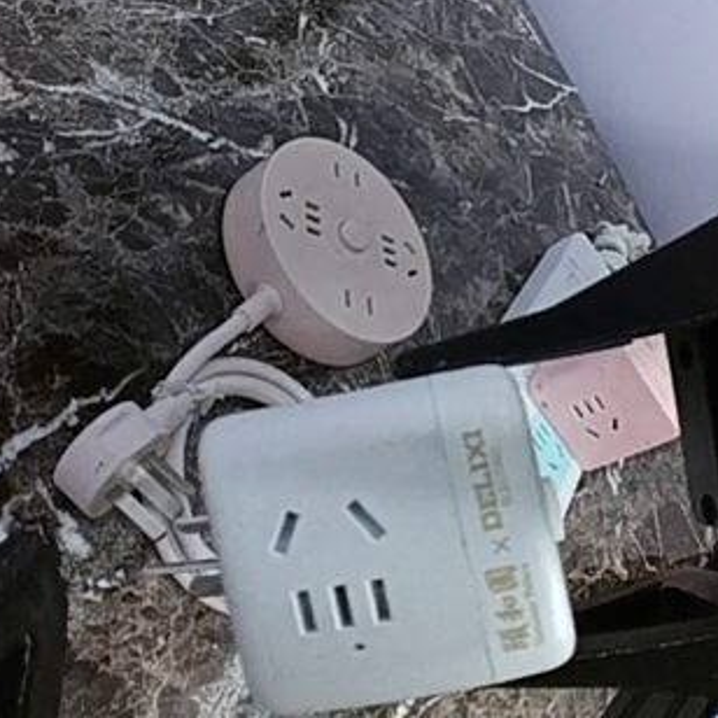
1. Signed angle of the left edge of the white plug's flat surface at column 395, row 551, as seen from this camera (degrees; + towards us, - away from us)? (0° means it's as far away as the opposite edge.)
-3
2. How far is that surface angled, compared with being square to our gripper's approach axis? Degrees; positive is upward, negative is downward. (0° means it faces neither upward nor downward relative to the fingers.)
42
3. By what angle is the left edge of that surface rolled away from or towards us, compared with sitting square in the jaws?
2° away
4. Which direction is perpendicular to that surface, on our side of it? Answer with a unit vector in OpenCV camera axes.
[-0.10, -0.07, -0.99]
